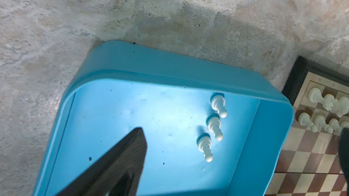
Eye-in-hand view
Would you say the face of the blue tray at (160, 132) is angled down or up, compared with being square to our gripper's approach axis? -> up
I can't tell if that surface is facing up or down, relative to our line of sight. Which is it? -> down
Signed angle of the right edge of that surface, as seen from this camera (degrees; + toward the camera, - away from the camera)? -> -8
